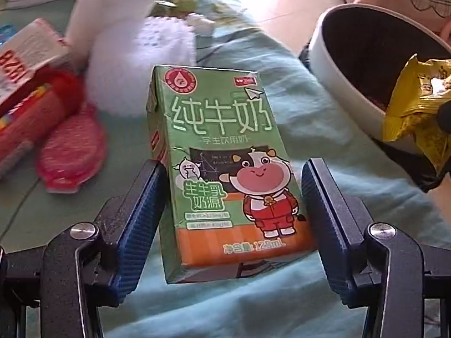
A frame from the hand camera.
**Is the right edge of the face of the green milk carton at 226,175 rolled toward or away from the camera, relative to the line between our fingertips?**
Away from the camera

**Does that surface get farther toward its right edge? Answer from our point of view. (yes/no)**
Yes

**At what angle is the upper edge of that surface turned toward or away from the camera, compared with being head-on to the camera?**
28° away from the camera

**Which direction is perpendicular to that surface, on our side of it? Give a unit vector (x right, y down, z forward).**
x=0.22, y=-0.47, z=-0.85

